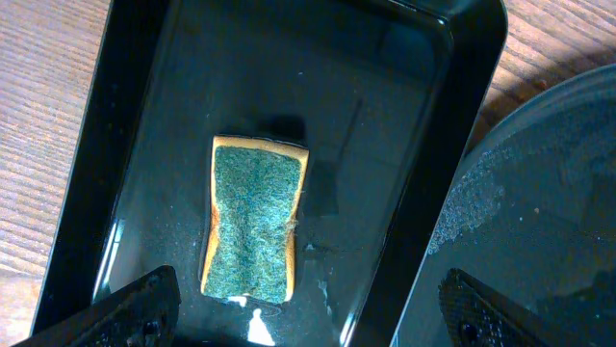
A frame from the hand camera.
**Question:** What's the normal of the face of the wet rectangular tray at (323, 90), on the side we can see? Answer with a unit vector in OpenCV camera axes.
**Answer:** (0.09, 0.14, -0.99)

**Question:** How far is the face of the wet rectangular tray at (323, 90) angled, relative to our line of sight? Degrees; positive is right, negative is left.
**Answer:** 8

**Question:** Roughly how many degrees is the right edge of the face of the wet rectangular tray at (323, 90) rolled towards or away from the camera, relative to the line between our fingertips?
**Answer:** 6 degrees away.

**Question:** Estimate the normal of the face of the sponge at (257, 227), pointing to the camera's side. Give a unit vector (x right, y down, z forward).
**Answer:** (0.10, 0.19, -0.98)

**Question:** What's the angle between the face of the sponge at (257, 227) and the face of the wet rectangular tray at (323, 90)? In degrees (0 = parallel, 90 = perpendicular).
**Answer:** 3 degrees.

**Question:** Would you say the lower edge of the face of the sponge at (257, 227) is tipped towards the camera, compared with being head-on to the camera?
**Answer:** No.

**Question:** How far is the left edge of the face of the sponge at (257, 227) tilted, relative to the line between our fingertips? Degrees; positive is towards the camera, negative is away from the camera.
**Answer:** 6

